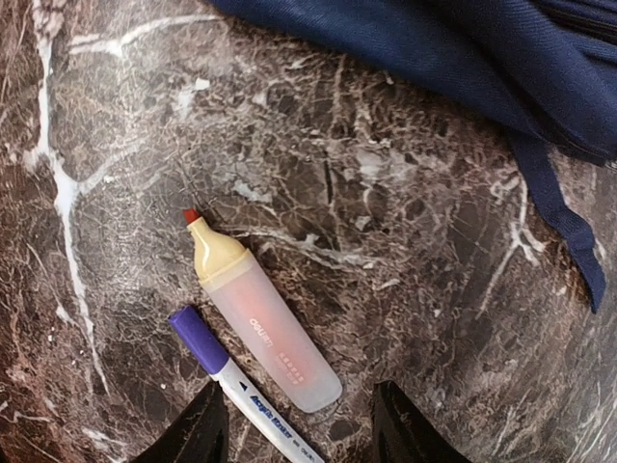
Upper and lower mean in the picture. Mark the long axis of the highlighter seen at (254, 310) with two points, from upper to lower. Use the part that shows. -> (186, 210) and (328, 406)
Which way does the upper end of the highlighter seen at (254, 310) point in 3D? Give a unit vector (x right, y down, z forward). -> (-0.52, -0.83, -0.17)
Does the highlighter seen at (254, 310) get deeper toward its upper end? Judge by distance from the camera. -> No
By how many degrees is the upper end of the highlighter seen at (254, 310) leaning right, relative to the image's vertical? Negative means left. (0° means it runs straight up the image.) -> -36
